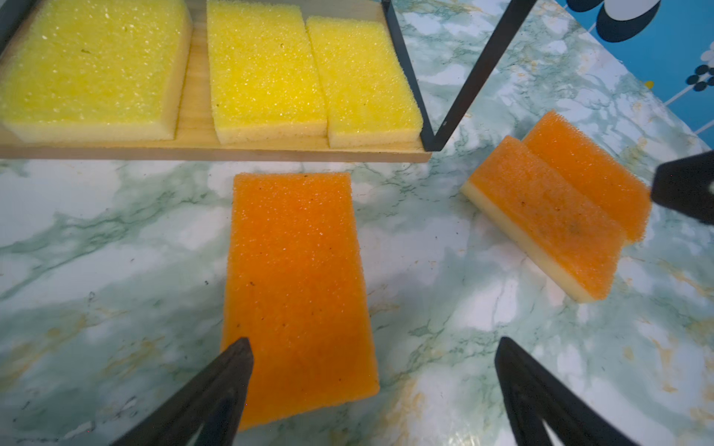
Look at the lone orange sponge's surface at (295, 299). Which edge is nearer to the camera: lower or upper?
lower
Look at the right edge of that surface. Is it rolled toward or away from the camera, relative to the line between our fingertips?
away
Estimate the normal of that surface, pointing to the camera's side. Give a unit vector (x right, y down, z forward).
[0.16, -0.39, -0.90]
